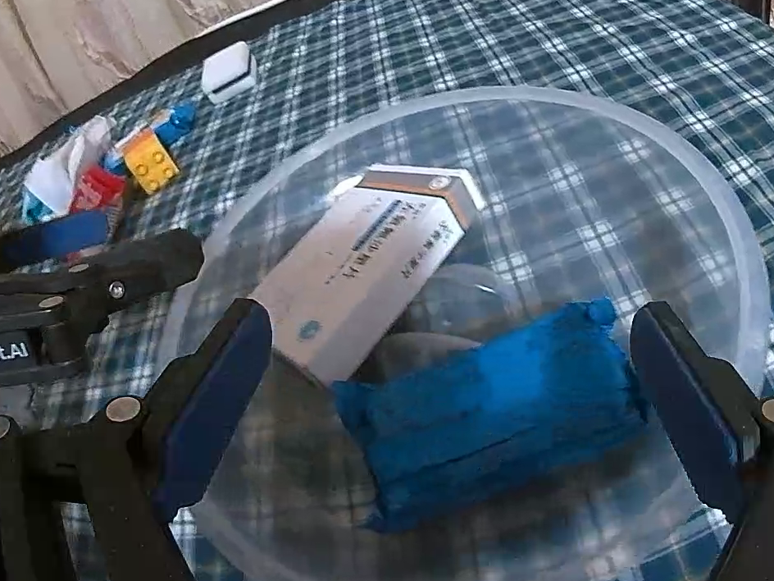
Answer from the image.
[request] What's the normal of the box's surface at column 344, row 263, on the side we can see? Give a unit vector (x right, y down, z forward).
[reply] [-0.47, -0.59, -0.66]
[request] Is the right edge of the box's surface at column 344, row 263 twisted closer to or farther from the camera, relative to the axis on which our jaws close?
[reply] closer to the camera
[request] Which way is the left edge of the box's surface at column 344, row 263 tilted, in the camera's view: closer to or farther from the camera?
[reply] farther from the camera
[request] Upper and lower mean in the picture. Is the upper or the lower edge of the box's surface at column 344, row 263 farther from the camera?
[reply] the upper edge
